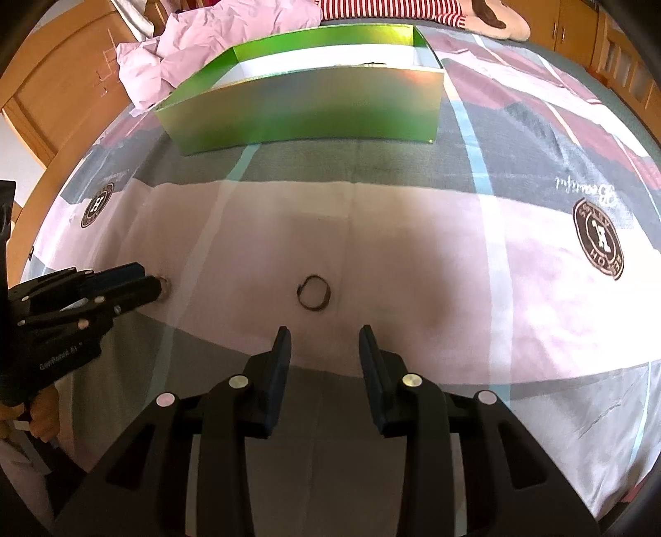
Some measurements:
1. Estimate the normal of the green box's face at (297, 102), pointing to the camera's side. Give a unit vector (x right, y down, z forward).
(-0.16, 0.90, -0.40)
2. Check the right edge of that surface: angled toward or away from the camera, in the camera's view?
Toward.
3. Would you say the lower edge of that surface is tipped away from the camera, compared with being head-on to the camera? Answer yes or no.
Yes.
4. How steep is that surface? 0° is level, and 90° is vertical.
90°.
